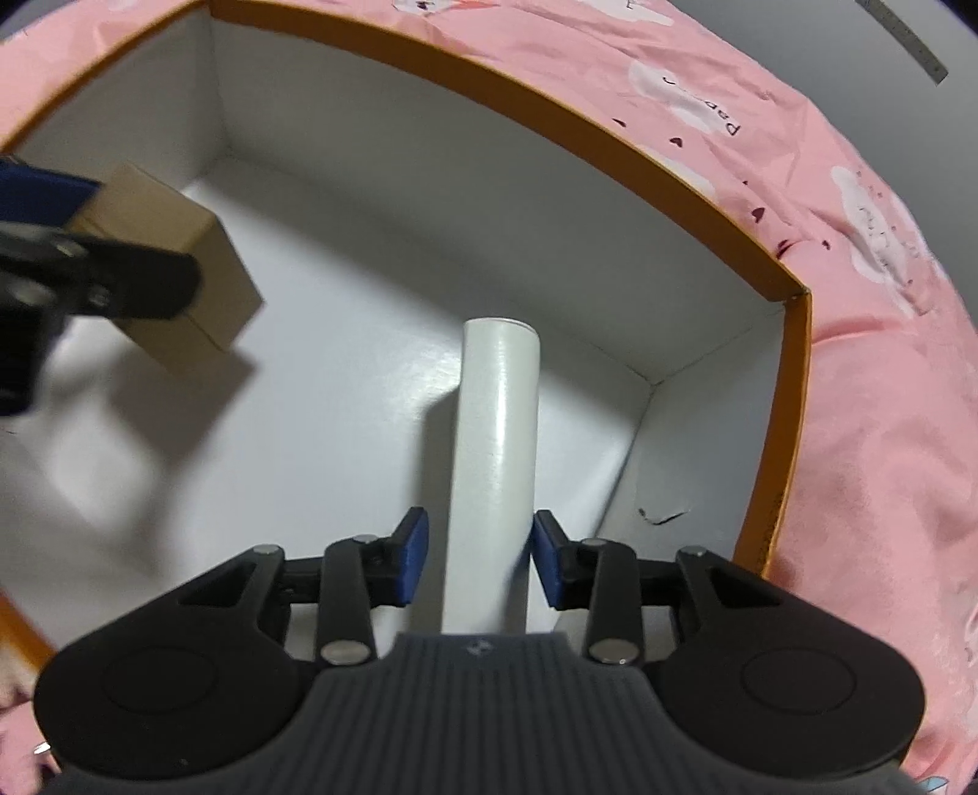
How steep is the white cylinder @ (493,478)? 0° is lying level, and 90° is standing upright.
2 deg
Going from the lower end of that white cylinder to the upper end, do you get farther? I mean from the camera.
yes
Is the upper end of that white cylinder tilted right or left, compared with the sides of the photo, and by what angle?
5 deg right
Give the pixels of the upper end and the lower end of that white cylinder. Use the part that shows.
(506,318) and (479,636)
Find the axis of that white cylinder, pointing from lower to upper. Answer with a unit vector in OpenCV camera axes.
[0.09, -0.92, 0.37]
